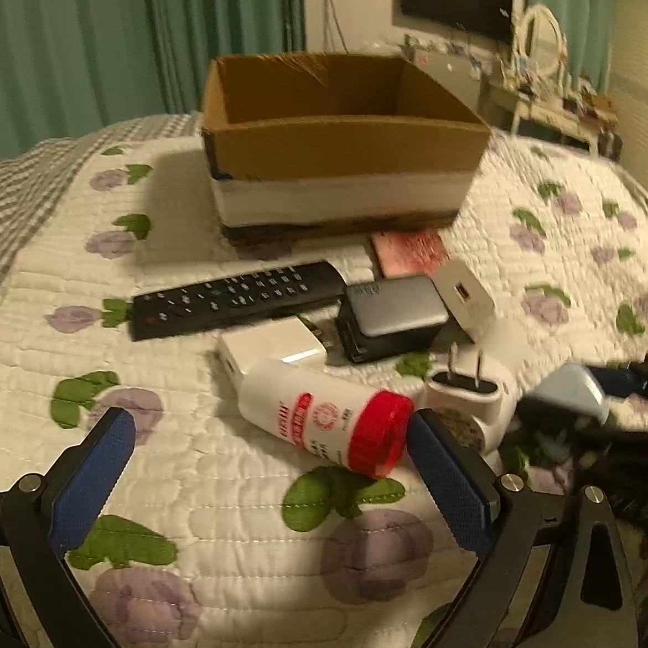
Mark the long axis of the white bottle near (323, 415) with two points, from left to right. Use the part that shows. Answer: (242, 381) and (404, 446)
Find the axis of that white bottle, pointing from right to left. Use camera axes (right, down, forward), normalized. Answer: x=-0.83, y=-0.20, z=0.51
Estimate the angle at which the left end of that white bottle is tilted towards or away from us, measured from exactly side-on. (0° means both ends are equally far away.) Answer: 28° away from us
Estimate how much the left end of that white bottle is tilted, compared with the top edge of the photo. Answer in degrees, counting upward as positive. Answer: 22
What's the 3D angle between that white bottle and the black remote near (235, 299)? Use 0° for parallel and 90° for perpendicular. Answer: 60°
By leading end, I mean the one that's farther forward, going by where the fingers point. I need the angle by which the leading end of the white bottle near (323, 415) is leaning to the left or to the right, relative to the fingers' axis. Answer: 47° to the left
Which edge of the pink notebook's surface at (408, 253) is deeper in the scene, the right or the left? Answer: the right edge
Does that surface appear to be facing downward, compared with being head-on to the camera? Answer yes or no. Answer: no
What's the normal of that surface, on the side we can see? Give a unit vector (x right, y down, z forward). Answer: x=0.15, y=-0.48, z=-0.86
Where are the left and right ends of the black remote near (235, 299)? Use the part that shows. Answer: (128, 323) and (343, 277)
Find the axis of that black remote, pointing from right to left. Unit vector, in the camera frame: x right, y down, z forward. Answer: x=-0.89, y=0.22, z=-0.39
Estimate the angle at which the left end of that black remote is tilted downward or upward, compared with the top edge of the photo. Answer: 12° downward
